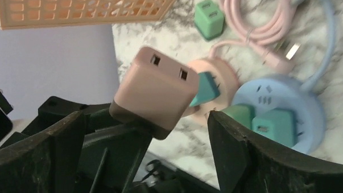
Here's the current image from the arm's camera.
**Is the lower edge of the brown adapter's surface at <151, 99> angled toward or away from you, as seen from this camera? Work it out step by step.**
Normal (right, down, forward): x=-0.10, y=0.50, z=-0.86
Result: Away from me.

